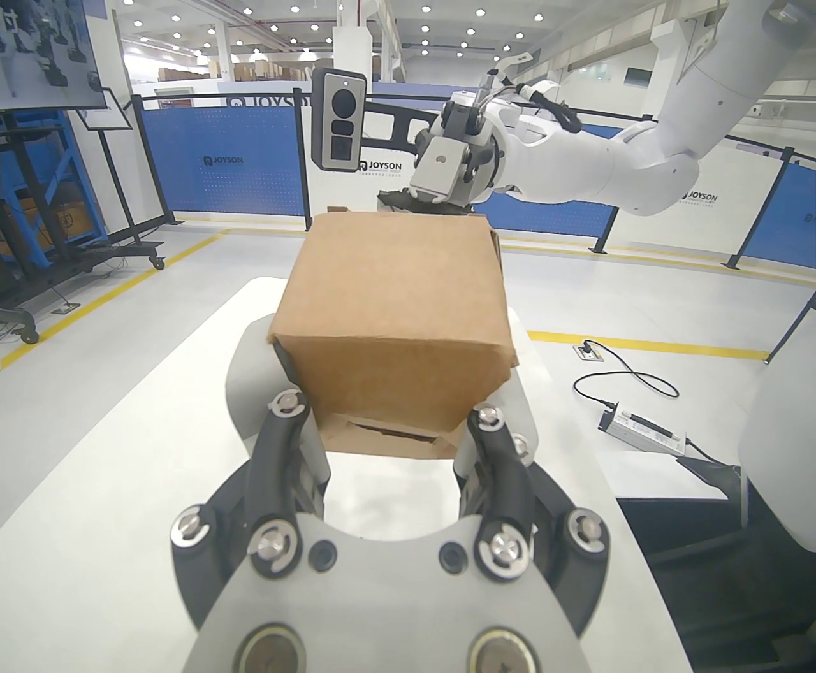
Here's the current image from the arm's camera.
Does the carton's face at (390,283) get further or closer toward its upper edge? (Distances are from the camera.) Further
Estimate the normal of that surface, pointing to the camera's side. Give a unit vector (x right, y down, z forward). x=0.03, y=-0.60, z=-0.80
